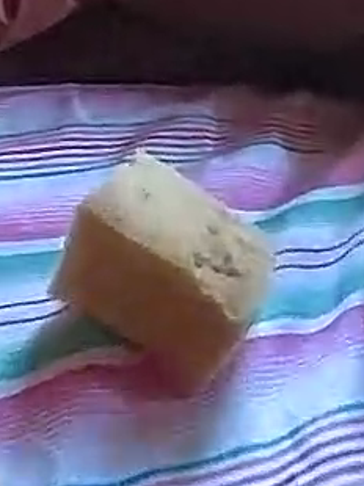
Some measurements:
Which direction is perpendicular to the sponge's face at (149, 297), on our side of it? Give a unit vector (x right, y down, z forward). x=-0.21, y=0.29, z=-0.93
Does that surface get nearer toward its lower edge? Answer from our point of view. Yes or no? no
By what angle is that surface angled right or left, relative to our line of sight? 15° left
